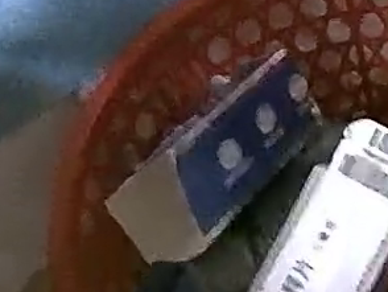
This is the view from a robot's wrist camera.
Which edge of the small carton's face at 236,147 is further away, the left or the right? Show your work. Normal (right, down, forward): (0.49, -0.11, -0.86)
Result: the right edge
